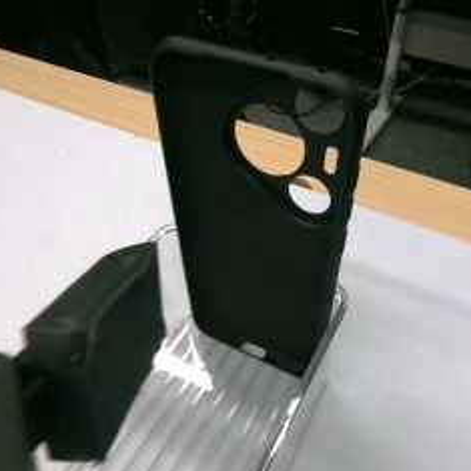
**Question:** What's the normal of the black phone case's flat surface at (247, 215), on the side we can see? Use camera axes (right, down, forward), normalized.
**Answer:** [-0.44, 0.61, -0.65]

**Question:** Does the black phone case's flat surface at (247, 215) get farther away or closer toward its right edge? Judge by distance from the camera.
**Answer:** Closer.

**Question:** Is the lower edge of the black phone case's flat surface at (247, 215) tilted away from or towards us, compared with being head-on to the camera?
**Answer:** Away.

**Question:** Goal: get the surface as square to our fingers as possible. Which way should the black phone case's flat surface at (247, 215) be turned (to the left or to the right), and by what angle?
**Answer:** Turn it right by 23 degrees.

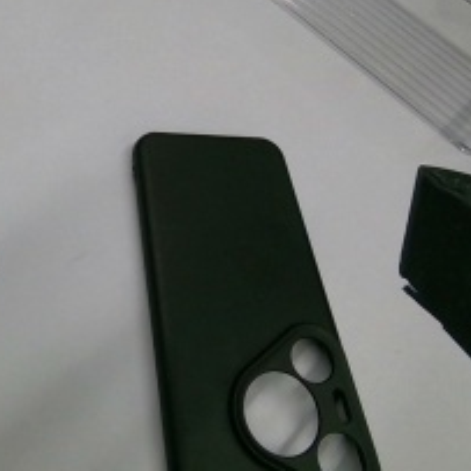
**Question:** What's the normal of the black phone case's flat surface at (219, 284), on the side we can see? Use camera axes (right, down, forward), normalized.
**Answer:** [0.33, -0.48, -0.81]

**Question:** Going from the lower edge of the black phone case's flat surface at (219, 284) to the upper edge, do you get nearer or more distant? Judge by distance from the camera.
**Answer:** More distant.

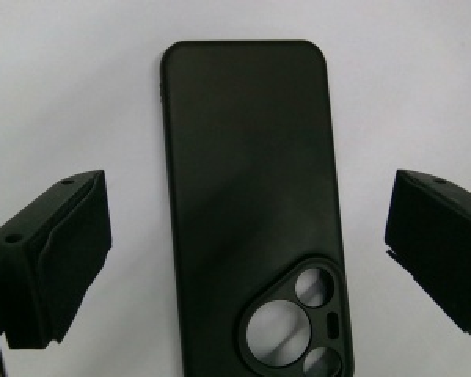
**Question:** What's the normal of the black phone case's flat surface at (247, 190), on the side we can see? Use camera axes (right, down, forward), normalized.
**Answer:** [0.17, -0.04, -0.98]

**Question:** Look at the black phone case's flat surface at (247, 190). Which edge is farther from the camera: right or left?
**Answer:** Right.

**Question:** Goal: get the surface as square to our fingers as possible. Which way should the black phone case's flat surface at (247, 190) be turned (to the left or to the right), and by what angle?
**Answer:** Turn it left by 9 degrees.

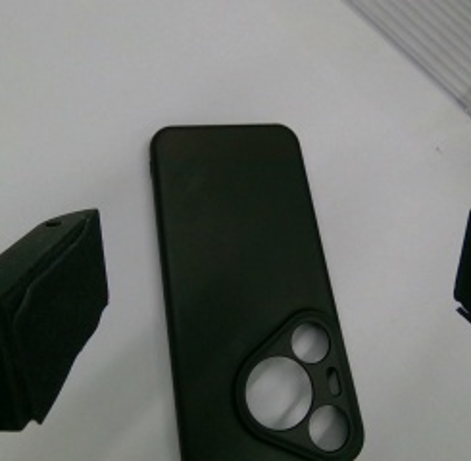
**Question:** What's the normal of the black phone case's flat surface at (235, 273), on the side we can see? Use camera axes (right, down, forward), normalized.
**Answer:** [0.16, -0.34, -0.93]

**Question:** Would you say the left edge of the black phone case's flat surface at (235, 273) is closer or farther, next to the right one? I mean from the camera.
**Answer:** Closer.

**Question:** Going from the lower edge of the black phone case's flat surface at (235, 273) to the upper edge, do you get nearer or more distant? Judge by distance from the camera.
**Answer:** More distant.

